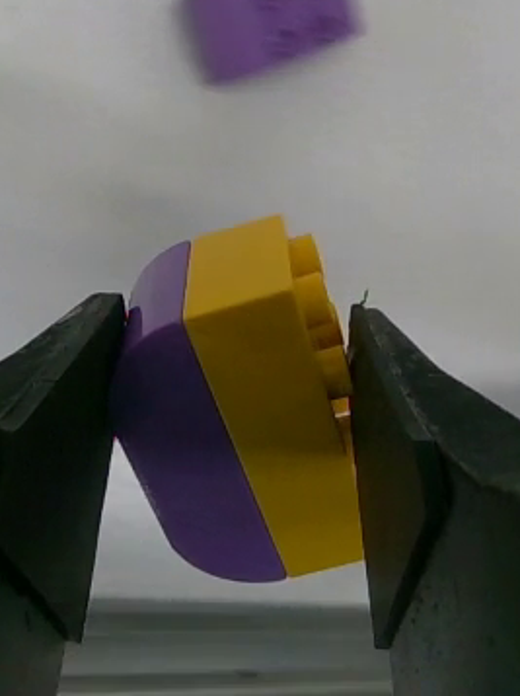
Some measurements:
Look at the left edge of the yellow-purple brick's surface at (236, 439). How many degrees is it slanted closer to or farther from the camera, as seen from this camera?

2 degrees farther

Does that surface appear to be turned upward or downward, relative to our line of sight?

down

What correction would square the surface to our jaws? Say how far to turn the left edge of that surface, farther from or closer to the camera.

turn it 1 degree farther from the camera

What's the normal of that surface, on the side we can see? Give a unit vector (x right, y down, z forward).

(0.00, 0.58, -0.82)

